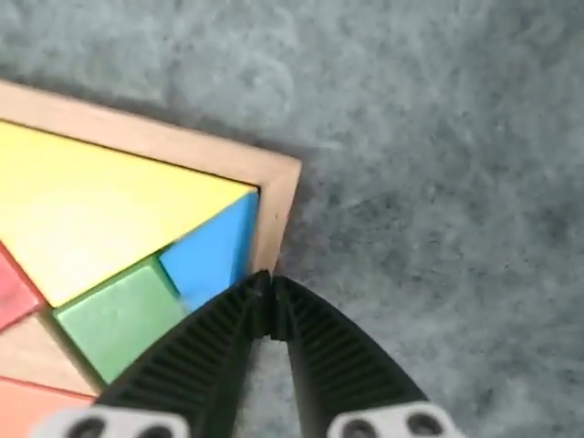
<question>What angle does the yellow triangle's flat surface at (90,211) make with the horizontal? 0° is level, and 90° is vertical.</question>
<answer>4 degrees.</answer>
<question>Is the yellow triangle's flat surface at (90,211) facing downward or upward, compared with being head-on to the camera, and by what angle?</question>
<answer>Down by 13 degrees.</answer>
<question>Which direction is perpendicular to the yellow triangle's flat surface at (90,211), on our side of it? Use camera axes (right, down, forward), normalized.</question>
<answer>x=0.00, y=0.22, z=-0.97</answer>
